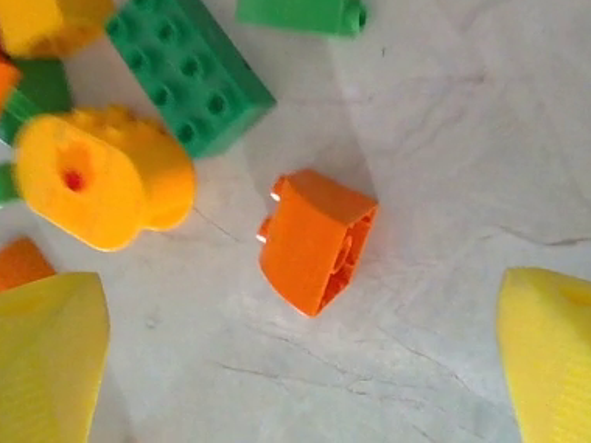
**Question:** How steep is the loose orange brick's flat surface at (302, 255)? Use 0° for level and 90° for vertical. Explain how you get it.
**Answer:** Normal (right, down, forward): [-0.66, 0.09, -0.75]
Up: [-0.42, 0.24, -0.88]
Result: 17°

